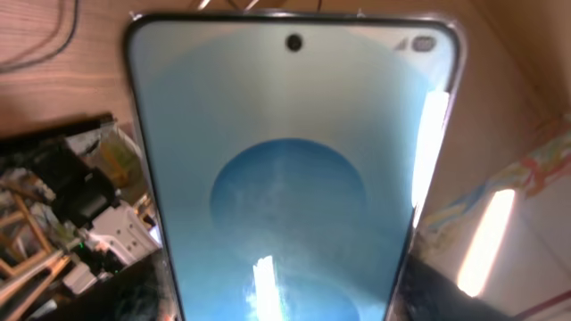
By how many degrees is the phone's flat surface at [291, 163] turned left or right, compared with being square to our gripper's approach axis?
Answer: 1 deg left
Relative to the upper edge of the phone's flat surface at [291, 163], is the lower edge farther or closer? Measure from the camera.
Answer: farther
